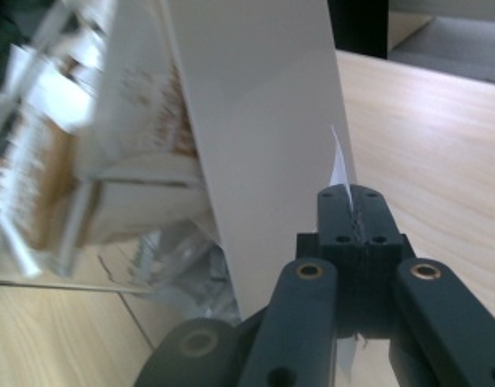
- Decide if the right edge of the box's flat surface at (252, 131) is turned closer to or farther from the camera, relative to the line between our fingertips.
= Farther from the camera.
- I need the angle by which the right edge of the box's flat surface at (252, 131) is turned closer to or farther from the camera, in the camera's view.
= Farther from the camera by 37 degrees.
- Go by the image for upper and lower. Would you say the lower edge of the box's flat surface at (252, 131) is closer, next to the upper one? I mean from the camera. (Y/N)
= N
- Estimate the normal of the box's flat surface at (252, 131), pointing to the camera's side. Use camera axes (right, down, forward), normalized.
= [0.58, 0.39, -0.72]
